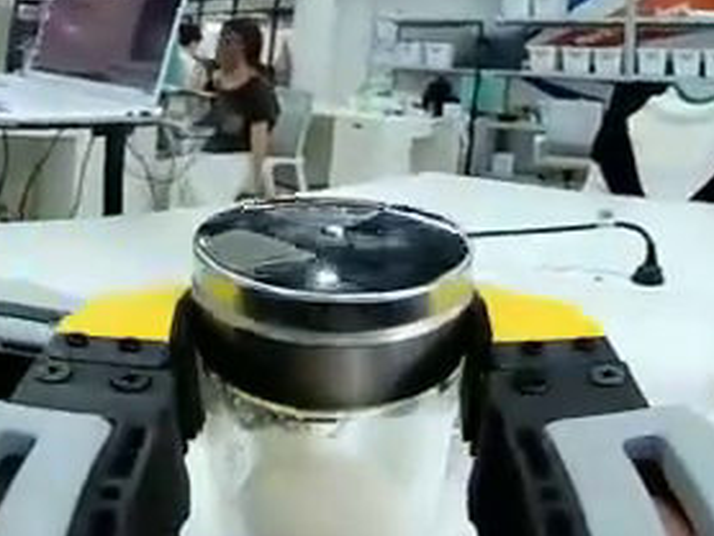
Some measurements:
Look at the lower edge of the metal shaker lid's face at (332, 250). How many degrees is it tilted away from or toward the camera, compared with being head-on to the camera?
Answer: 64° toward
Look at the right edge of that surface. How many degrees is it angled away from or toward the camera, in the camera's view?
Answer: 4° away
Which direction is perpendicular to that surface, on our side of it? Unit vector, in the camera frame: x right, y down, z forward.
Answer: [0.05, -0.88, -0.47]
